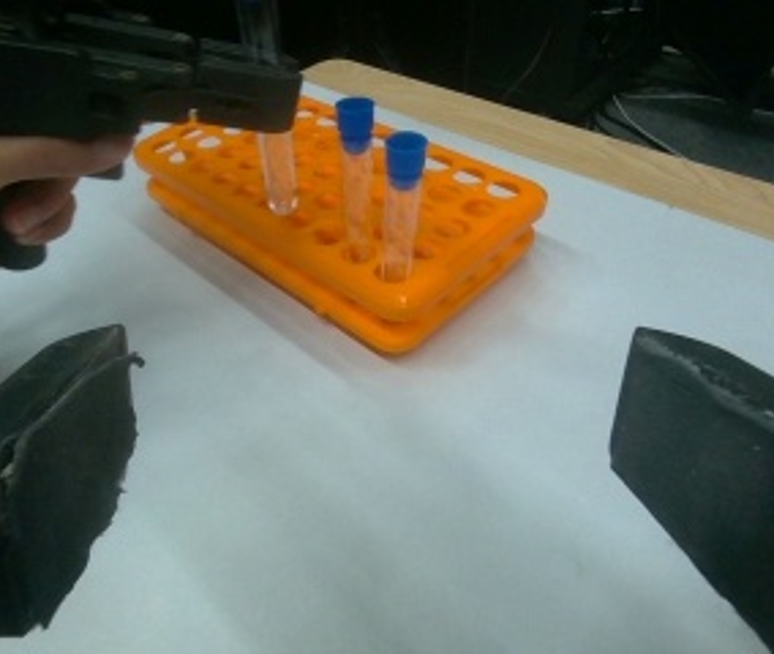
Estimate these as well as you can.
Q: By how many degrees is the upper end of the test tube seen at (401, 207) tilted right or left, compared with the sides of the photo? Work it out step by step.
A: Ends: upper (408, 131); lower (394, 280)
Result: 5° right.
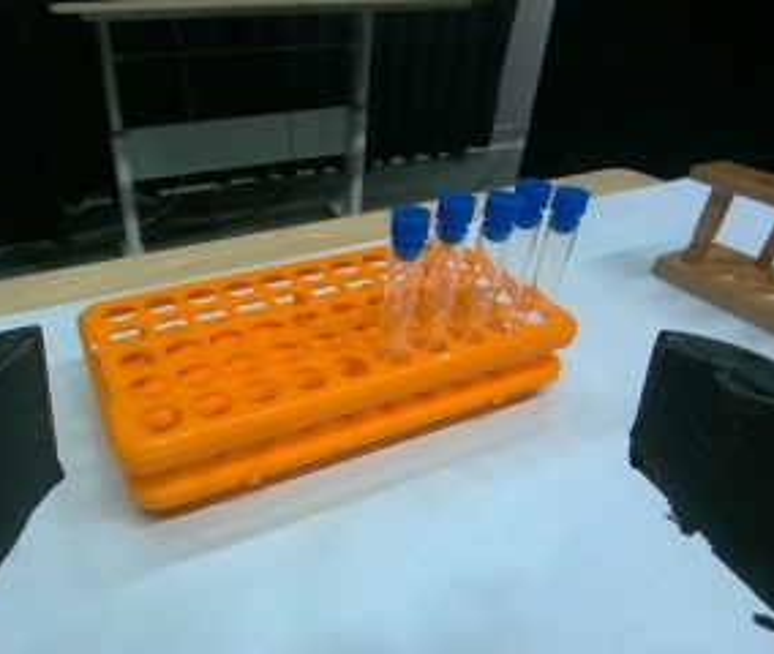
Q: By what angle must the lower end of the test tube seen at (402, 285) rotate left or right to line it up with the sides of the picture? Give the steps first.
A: Ends: lower (391, 363); upper (413, 205)
Result: Turn it 8° right.
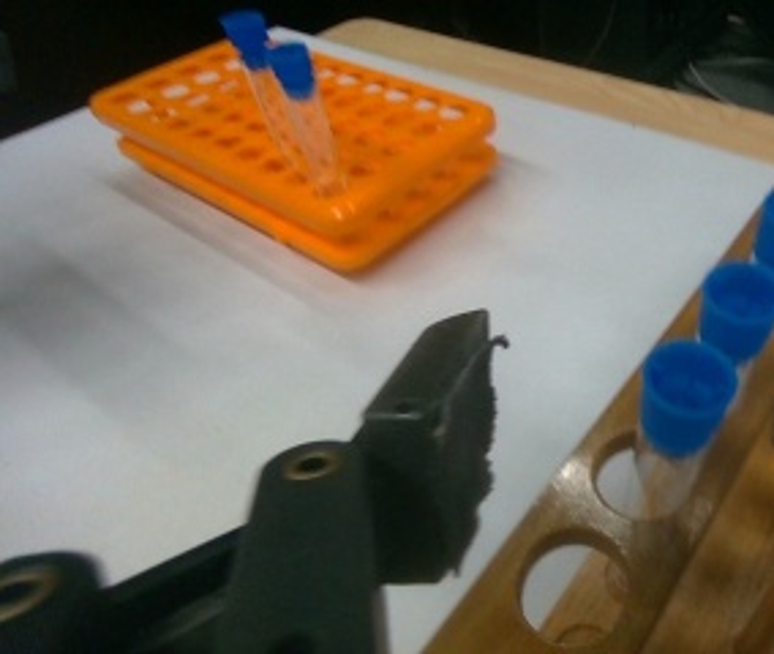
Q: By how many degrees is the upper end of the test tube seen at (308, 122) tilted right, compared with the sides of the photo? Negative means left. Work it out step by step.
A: Ends: upper (286, 44); lower (329, 194)
Result: -16
